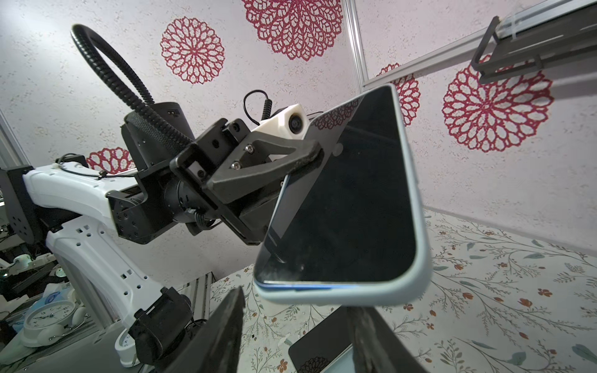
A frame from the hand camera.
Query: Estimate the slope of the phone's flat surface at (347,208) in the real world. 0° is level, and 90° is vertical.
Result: 26°
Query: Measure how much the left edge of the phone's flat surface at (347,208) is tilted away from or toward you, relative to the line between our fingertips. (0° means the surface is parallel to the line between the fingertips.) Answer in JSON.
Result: {"direction": "away", "degrees": 34}
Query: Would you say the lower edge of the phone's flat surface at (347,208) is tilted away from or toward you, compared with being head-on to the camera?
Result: toward
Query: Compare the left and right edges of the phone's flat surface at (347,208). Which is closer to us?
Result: right
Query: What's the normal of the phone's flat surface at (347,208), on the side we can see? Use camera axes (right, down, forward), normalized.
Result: x=-0.55, y=-0.67, z=-0.50
